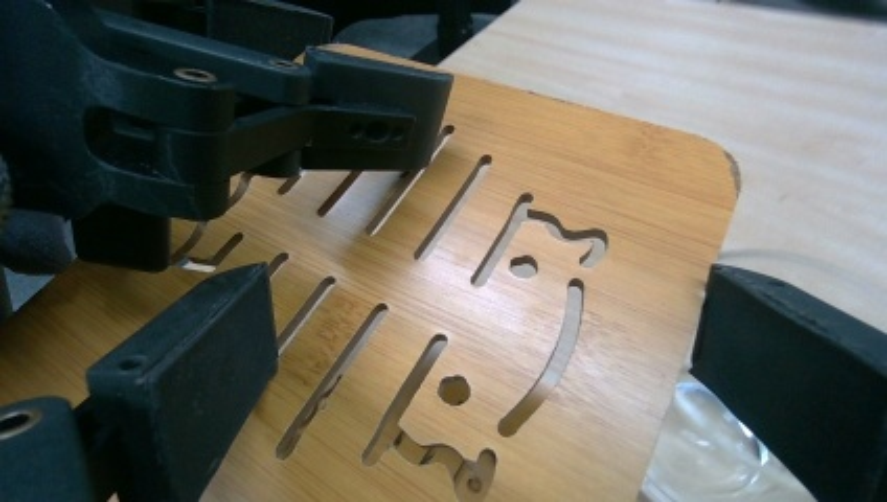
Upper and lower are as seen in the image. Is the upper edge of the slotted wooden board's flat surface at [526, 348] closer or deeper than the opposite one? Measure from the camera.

deeper

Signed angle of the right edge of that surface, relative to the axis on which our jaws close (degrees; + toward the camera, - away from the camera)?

9

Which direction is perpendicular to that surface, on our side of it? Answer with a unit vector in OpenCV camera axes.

x=-0.15, y=-0.46, z=-0.88

